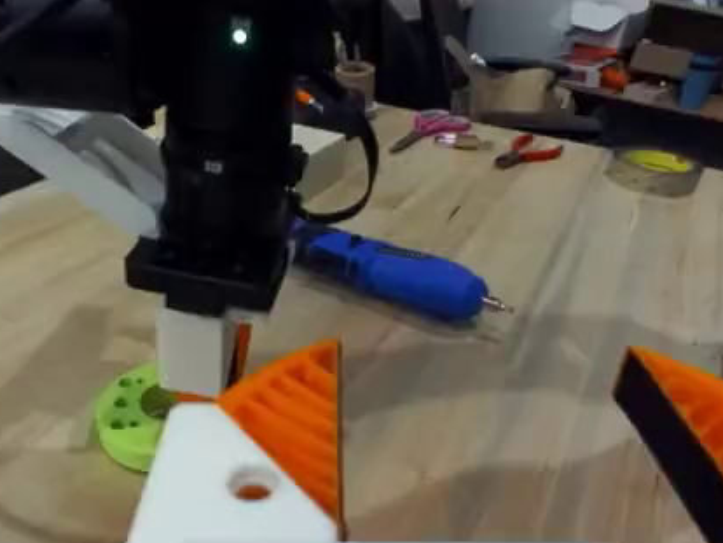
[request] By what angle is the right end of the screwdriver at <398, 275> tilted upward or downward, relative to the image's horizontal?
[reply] Down by 17°
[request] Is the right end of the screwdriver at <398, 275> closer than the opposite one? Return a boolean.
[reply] True
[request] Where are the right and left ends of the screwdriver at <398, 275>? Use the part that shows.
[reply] <510, 310> and <290, 242>
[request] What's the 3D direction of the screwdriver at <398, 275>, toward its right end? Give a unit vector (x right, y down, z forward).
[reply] (0.87, 0.28, -0.41)
